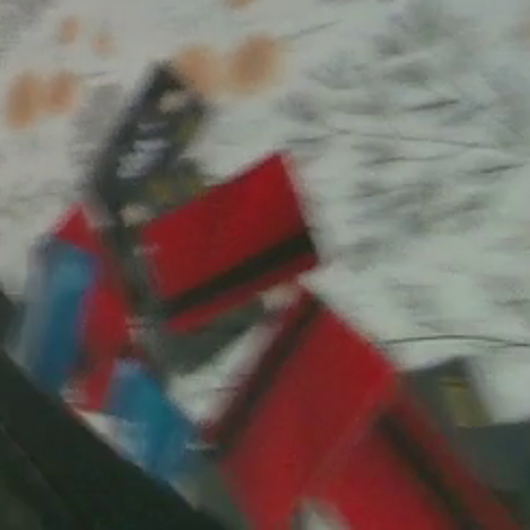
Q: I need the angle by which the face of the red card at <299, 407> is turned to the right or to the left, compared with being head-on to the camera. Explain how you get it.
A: Normal (right, down, forward): (-0.71, -0.15, -0.68)
Result: To the left by 45 deg
